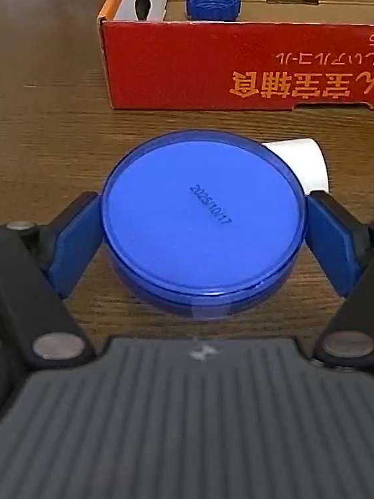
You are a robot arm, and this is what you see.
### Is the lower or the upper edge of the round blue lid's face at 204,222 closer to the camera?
lower

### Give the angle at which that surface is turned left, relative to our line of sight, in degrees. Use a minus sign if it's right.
-2

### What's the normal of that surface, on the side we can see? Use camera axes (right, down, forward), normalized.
[0.00, -0.50, -0.86]

